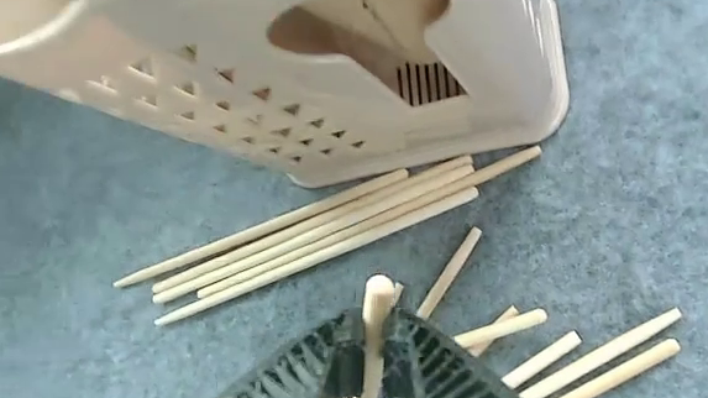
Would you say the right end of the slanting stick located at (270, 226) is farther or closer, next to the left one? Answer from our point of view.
Closer
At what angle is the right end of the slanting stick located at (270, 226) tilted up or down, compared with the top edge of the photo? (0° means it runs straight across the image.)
21 degrees up
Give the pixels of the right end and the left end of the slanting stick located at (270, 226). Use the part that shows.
(407, 172) and (114, 286)
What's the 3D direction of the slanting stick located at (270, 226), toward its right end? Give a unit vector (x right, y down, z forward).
(0.84, -0.33, -0.43)
